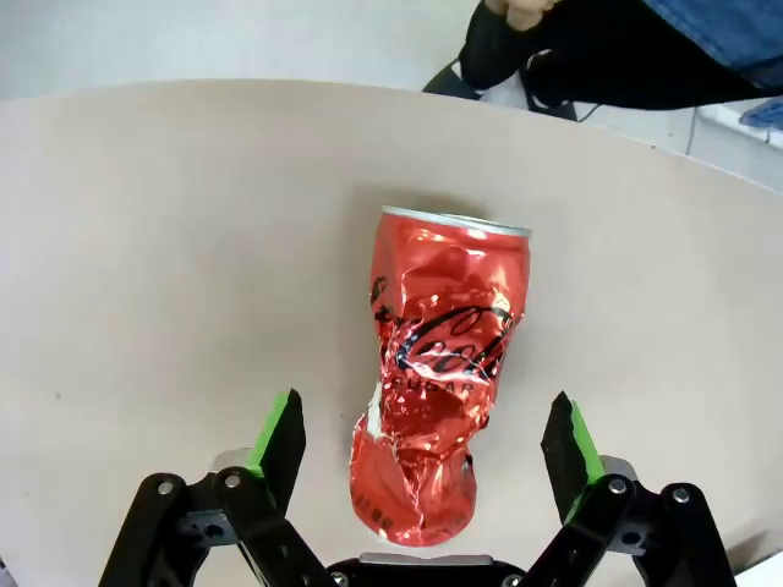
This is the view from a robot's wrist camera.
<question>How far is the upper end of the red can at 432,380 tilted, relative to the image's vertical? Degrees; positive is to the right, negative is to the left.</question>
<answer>10</answer>
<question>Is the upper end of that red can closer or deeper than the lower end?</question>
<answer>closer</answer>
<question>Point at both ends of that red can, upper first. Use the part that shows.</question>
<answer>458,216 and 400,544</answer>
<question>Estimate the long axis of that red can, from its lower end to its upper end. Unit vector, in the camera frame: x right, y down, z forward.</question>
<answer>x=0.12, y=-0.96, z=-0.27</answer>
